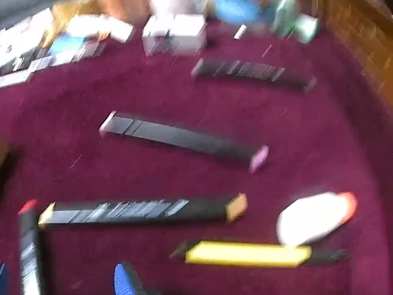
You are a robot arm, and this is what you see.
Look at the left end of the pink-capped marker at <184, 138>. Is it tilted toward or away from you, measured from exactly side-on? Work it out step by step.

Ends: left <100, 121>; right <266, 161>
Axis, right to left (right, down, forward): [-0.96, -0.22, 0.19]
Result: Away.

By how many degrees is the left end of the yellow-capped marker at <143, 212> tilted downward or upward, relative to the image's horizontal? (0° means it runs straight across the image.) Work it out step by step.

Ends: left <38, 215>; right <247, 207>
Result: Down by 2 deg.

